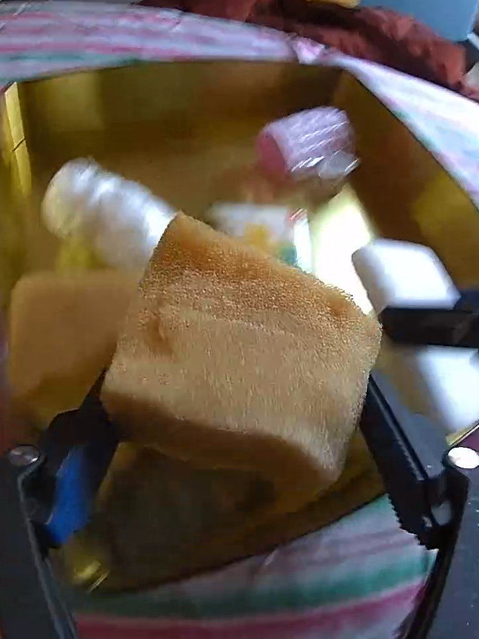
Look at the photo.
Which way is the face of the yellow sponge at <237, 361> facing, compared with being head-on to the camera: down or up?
up
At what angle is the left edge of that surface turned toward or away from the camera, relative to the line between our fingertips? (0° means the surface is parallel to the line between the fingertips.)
9 degrees toward
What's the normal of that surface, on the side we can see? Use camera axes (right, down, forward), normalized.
x=0.17, y=-0.38, z=-0.91
